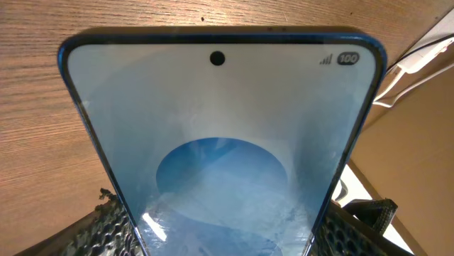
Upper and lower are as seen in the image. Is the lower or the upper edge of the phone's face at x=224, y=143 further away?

lower

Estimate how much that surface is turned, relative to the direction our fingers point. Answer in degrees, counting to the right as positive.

-2

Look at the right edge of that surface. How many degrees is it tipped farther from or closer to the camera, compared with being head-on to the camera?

4° closer

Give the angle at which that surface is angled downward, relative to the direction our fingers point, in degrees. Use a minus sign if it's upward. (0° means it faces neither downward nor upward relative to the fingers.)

8

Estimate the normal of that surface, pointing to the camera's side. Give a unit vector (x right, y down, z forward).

[-0.04, 0.55, -0.83]

